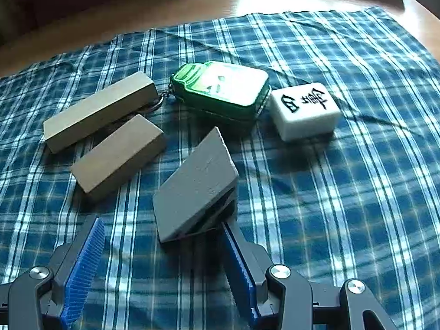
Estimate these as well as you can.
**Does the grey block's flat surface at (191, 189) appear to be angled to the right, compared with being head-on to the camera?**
no

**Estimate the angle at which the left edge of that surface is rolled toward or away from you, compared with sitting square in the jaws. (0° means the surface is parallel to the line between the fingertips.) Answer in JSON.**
{"direction": "away", "degrees": 54}

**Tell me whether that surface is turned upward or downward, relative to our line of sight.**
up

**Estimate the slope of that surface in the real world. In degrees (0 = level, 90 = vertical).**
40 degrees

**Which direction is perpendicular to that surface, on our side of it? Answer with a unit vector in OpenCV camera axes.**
x=-0.69, y=-0.32, z=-0.65

